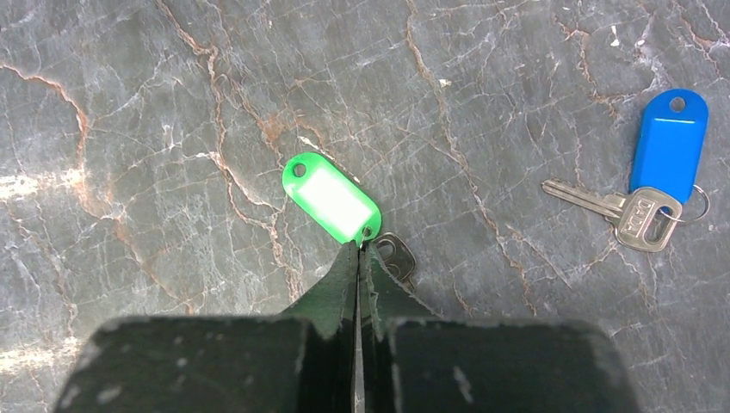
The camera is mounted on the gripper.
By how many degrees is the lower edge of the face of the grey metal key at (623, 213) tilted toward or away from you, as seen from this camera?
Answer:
4 degrees away
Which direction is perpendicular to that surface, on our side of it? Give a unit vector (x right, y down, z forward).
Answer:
x=-0.14, y=0.05, z=-0.99
